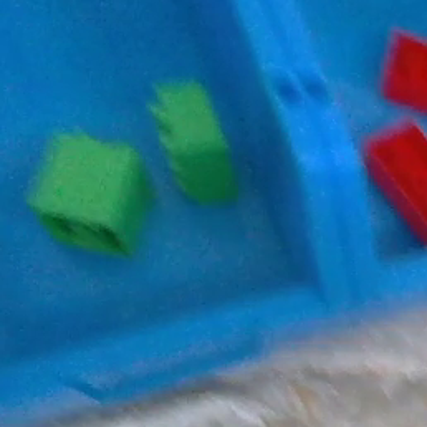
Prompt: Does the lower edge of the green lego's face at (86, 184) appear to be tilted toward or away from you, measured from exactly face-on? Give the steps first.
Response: Normal (right, down, forward): x=-0.10, y=-0.46, z=-0.88
Result: toward me

